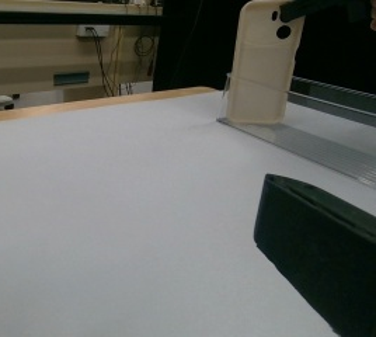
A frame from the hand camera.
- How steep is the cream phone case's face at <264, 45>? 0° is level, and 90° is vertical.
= 82°
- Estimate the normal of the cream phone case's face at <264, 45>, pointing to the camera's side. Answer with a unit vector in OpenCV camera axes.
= (0.05, 0.35, -0.94)
